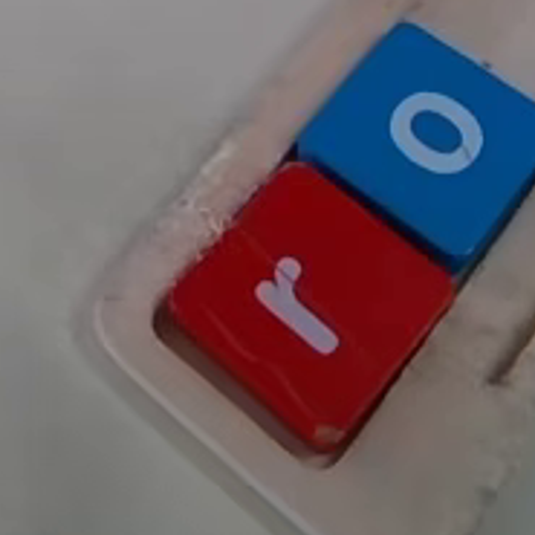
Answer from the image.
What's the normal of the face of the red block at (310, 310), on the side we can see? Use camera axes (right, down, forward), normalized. (0.08, -0.31, -0.95)
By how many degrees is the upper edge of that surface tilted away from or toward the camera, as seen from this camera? 16° away from the camera
